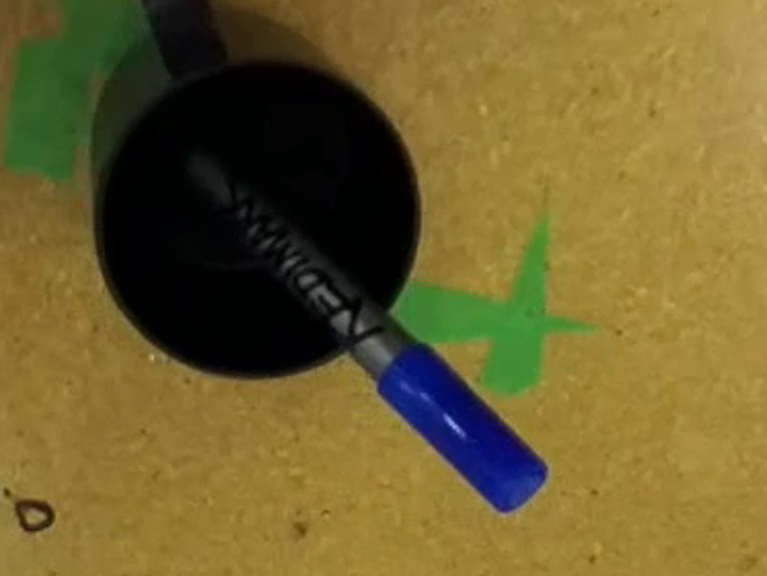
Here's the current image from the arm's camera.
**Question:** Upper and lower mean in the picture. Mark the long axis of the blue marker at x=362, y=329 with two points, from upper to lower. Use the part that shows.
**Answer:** x=194, y=157 and x=529, y=498

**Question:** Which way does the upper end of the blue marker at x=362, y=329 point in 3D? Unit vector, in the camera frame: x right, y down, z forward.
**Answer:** [-0.65, -0.64, 0.41]

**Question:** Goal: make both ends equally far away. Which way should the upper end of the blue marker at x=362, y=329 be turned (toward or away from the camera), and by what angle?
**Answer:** turn it 25° toward the camera

